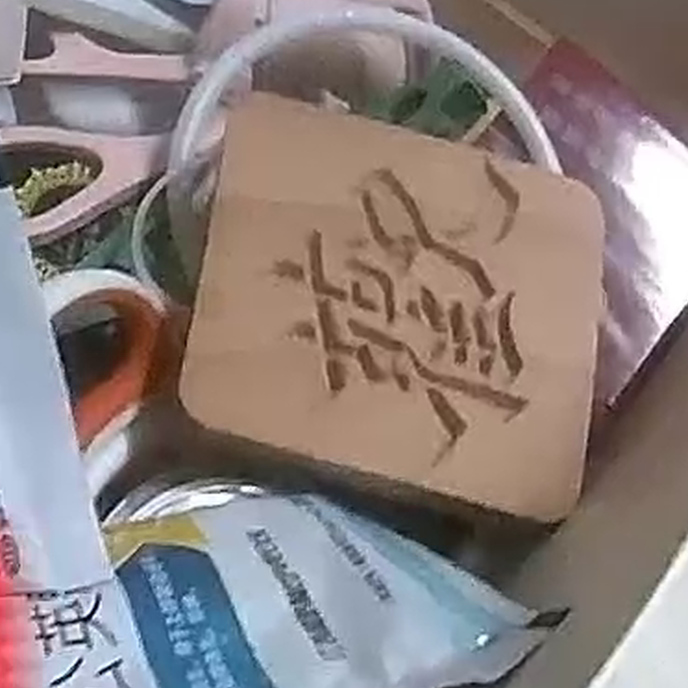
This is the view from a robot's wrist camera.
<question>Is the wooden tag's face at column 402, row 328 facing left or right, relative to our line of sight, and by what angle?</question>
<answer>16 degrees right</answer>
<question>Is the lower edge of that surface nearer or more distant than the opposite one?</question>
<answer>nearer</answer>
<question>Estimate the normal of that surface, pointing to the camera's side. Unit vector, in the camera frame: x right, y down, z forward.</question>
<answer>(0.22, -0.28, -0.93)</answer>
